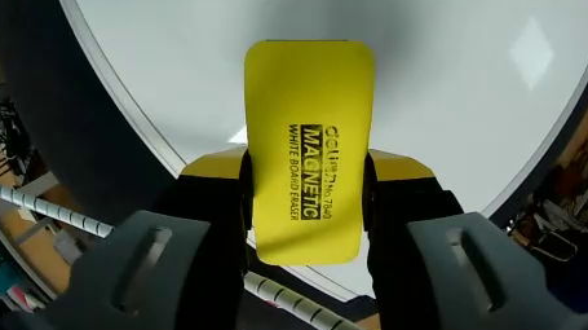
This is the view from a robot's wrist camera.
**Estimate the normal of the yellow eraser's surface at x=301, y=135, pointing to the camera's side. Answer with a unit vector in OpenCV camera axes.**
x=-0.02, y=0.41, z=-0.91

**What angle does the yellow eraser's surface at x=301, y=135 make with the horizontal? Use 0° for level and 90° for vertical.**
3 deg

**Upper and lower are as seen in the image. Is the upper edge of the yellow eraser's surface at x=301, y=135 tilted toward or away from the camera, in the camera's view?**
toward

